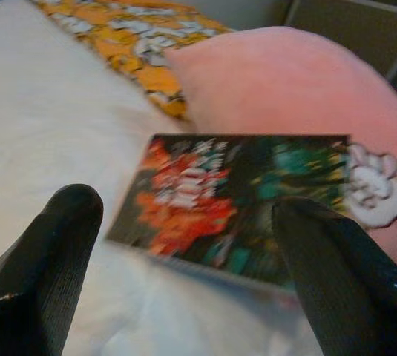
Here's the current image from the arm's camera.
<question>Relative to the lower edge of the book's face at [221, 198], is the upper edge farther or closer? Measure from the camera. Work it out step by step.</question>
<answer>Normal (right, down, forward): x=-0.25, y=-0.51, z=-0.83
Result: farther</answer>
